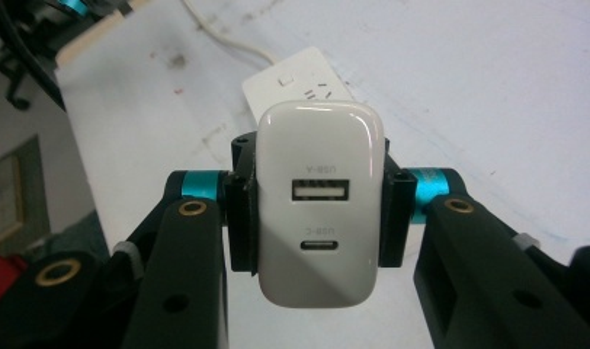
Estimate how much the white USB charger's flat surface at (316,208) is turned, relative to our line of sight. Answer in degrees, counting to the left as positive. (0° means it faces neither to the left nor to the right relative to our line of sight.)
-4
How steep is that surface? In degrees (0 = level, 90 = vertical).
38°
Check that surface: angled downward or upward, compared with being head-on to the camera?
Down
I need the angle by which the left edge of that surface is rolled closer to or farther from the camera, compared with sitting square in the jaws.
3° farther
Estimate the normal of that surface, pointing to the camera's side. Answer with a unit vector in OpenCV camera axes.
(0.00, 0.15, -0.99)
